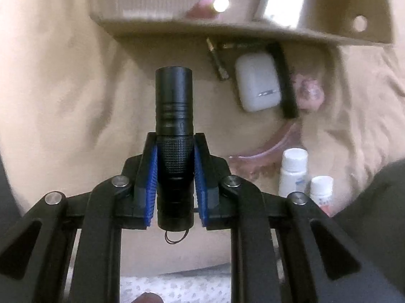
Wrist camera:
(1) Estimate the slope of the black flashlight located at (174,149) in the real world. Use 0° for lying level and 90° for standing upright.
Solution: 9°
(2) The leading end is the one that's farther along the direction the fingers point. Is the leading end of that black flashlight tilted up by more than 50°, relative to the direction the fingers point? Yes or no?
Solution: yes
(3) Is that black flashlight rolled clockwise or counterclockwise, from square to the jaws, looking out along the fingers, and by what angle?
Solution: 1° counterclockwise
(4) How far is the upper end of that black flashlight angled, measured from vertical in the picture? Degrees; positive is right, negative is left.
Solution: -1
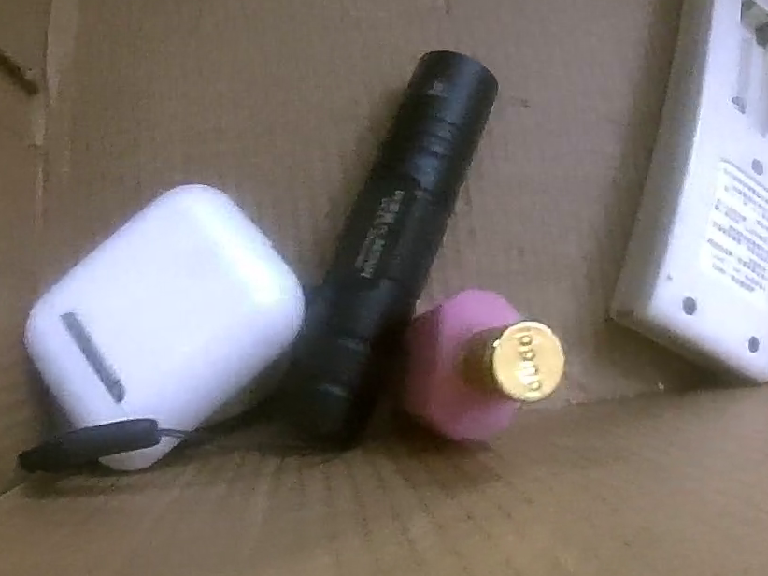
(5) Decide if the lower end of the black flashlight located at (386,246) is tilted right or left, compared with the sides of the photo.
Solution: left
